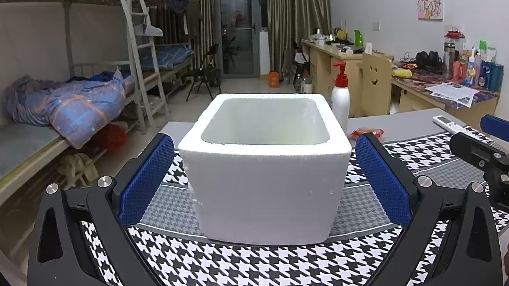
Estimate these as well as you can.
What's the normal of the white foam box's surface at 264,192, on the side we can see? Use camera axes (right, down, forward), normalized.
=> x=-0.10, y=0.51, z=-0.85
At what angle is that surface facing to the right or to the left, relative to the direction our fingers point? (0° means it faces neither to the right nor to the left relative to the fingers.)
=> 4° left
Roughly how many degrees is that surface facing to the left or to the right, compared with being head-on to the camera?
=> 5° left
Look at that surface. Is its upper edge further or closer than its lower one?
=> Closer
